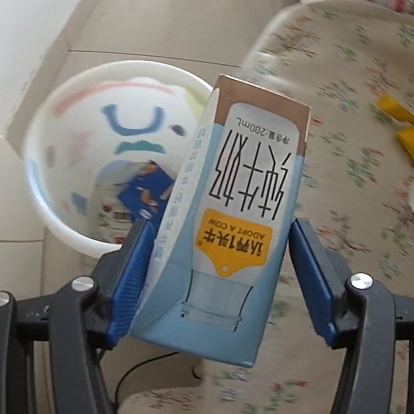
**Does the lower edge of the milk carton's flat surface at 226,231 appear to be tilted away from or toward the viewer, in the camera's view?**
toward

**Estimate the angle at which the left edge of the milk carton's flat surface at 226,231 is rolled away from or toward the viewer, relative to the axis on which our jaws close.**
toward by 11 degrees

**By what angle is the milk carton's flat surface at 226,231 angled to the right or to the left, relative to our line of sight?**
right by 13 degrees

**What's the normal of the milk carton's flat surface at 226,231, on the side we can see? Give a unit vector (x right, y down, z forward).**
[0.17, -0.24, -0.96]

